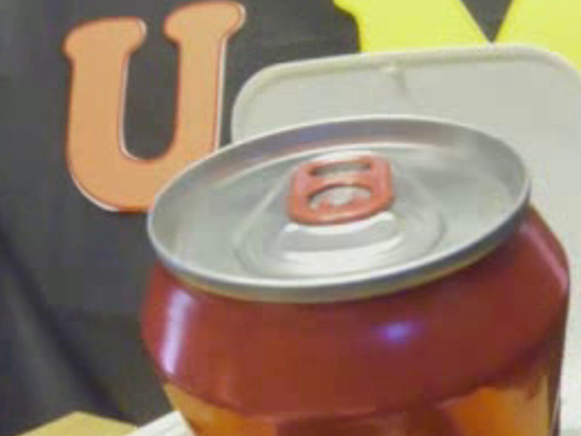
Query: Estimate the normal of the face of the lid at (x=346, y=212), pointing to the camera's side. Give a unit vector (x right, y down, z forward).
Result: [-0.19, -0.80, -0.58]
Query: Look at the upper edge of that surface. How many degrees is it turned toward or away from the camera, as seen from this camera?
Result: 54 degrees away from the camera
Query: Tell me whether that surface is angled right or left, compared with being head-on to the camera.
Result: left
